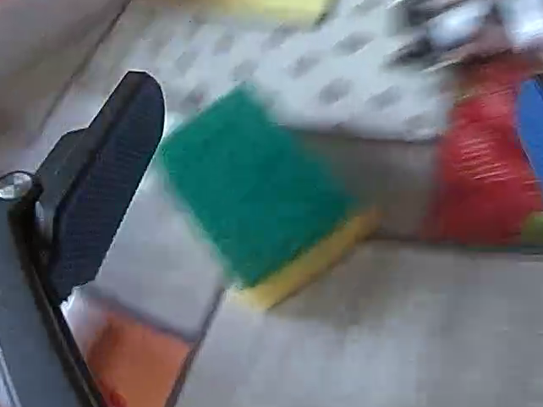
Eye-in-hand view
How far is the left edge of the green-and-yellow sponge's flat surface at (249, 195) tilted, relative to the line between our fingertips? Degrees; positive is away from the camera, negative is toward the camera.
7

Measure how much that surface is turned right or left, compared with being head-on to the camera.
16 degrees left

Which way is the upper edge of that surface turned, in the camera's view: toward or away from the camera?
away

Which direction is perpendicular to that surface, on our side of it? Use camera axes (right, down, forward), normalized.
[-0.23, -0.37, -0.90]

